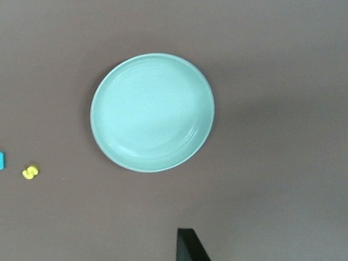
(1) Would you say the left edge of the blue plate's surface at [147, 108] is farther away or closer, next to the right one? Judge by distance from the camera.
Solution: Closer.
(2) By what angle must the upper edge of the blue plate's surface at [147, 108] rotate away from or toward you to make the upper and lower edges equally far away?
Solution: Turn it away from me by 15 deg.
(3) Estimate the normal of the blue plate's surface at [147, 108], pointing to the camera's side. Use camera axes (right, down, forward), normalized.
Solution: x=0.23, y=0.33, z=-0.92
